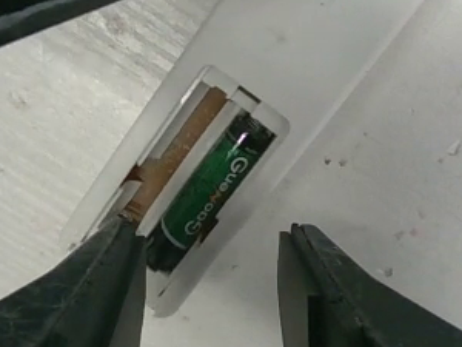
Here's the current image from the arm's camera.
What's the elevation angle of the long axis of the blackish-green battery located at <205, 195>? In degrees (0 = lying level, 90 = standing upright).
4 degrees.
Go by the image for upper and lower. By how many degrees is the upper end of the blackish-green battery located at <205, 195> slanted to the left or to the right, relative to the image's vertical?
37 degrees right.
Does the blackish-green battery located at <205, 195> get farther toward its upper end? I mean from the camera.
No.
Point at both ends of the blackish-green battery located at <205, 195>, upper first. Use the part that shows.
<258, 122> and <150, 268>
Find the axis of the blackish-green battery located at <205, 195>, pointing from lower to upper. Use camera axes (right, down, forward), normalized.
x=0.58, y=-0.77, z=-0.27
